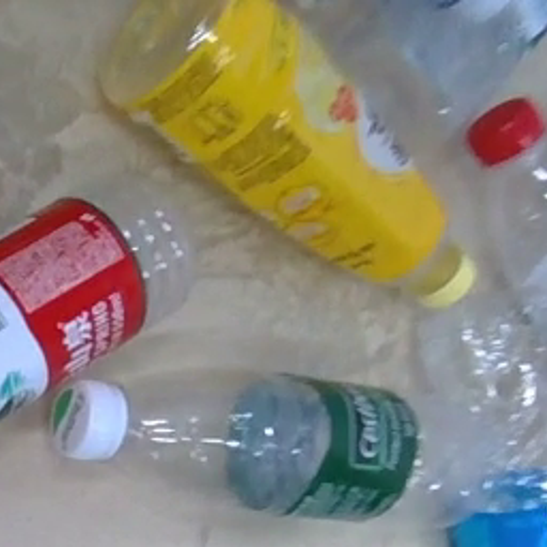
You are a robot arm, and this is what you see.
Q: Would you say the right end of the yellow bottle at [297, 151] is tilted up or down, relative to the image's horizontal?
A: down
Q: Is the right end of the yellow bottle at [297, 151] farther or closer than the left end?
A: farther
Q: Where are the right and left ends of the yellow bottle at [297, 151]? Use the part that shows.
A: [468, 289] and [129, 16]
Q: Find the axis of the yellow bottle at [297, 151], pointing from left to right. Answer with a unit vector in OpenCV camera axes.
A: [0.62, 0.45, 0.64]
